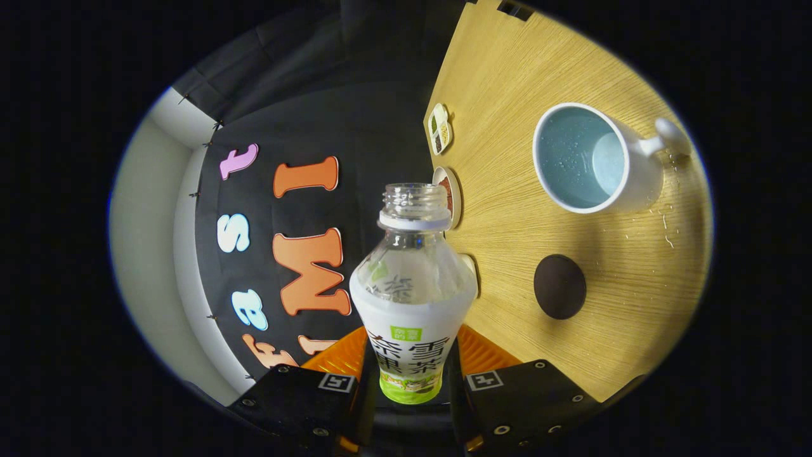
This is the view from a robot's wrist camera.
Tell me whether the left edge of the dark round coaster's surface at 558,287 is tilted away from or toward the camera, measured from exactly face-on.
Away from the camera.
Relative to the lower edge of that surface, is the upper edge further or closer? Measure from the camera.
Closer.
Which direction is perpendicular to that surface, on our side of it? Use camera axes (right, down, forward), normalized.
x=-0.98, y=0.11, z=-0.14
